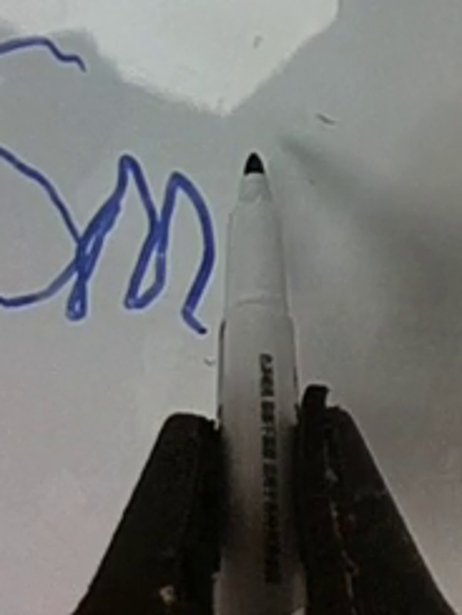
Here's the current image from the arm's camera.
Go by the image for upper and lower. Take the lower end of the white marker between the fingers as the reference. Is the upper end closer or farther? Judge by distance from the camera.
farther

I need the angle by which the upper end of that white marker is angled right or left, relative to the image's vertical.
left by 1 deg

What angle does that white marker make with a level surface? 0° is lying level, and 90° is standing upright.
20 deg

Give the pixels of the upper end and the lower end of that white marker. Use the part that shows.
[252, 156] and [261, 614]

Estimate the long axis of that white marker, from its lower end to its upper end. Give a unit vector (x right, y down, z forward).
(0.01, -0.64, 0.77)

